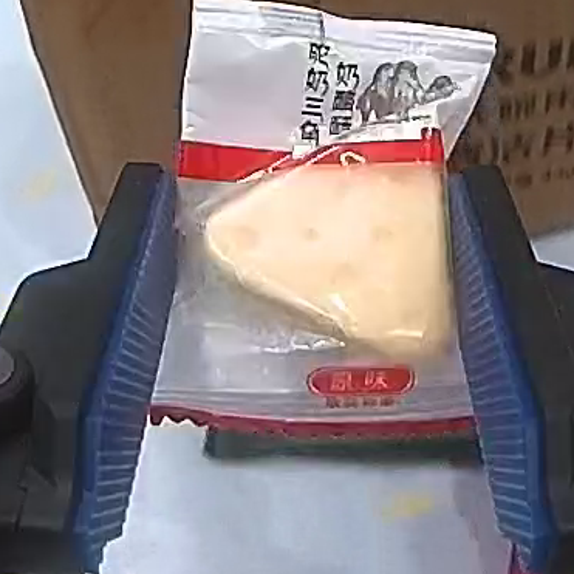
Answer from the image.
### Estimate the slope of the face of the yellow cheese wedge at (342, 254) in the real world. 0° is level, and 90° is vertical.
15°

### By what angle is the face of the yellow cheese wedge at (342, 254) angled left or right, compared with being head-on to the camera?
0°

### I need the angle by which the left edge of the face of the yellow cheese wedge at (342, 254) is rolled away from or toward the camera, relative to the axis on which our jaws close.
Away from the camera by 2°

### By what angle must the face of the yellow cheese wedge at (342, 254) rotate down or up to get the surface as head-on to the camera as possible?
Turn it down by 18°

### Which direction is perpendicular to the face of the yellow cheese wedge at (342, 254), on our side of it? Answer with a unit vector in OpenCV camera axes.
(-0.05, -0.28, -0.96)

